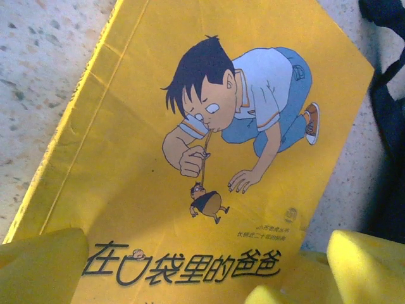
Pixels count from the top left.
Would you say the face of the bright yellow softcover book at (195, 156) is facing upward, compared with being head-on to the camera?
No
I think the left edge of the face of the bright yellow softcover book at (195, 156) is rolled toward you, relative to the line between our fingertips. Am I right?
Yes
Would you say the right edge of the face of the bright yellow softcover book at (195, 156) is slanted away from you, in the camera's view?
Yes
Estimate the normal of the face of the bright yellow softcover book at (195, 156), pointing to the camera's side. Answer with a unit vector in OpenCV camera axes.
x=0.47, y=0.17, z=-0.87
